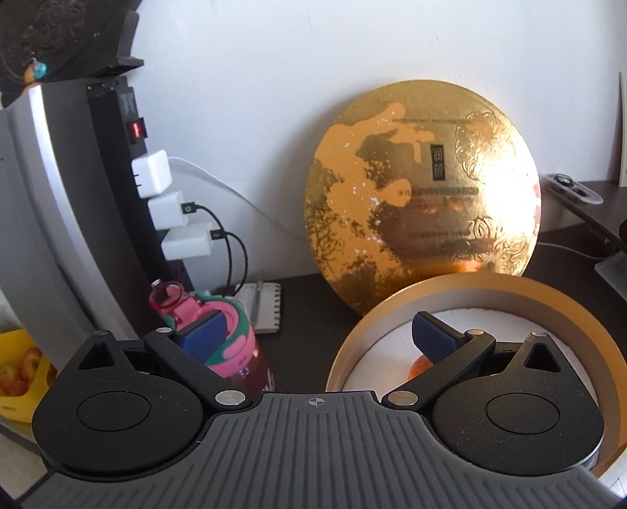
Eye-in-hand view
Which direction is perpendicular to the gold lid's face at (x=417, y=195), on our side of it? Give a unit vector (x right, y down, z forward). (-0.07, 0.24, -0.97)
